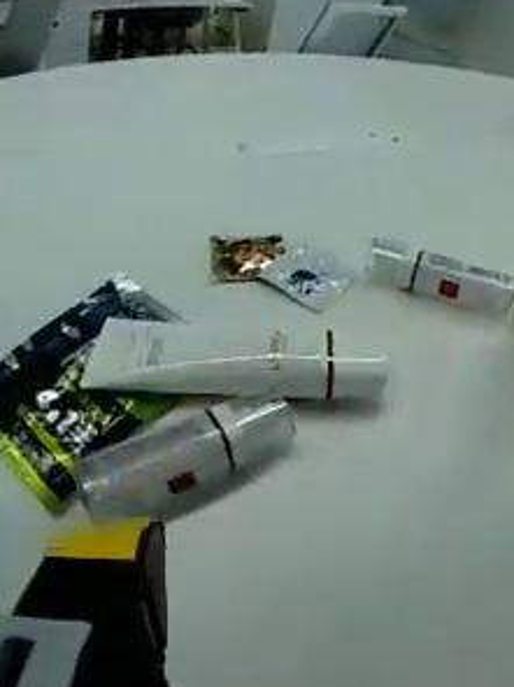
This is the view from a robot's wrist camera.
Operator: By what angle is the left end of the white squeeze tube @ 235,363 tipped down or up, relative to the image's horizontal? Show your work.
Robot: Ends: left 84,348; right 389,373
Result: Up by 5 degrees
